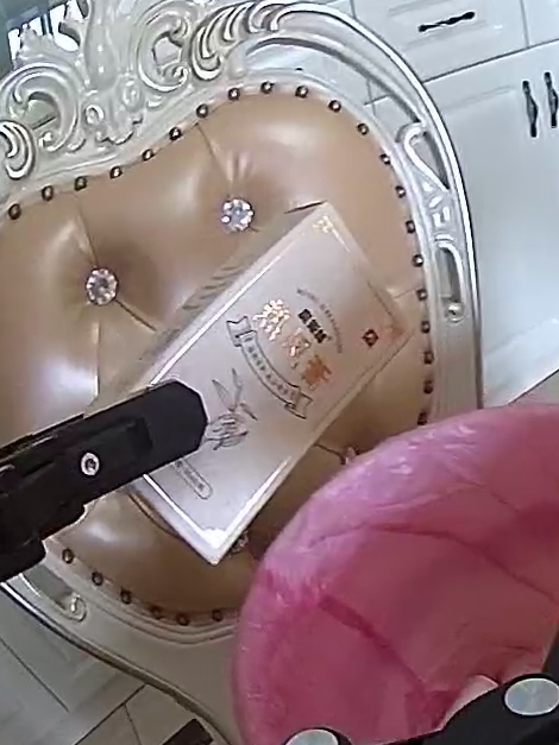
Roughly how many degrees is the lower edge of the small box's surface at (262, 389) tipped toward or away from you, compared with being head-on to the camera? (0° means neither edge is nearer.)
Away from me by 5°.
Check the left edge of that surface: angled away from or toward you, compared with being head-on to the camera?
Toward me.
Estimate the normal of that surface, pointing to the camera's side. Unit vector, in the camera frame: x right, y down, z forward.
[0.30, 0.07, -0.95]
